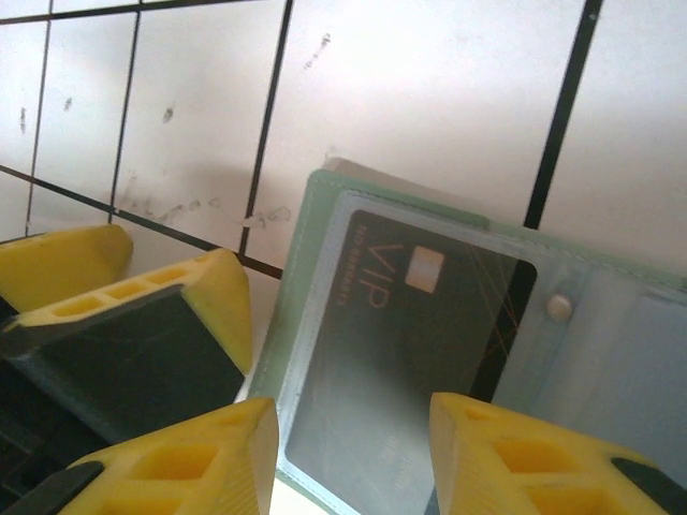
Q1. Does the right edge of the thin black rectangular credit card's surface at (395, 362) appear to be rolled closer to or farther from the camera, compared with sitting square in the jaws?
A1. Closer to the camera.

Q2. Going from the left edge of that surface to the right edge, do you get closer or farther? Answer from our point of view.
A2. Closer.

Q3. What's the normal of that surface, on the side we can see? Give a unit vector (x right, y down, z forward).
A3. [-0.55, 0.00, -0.84]

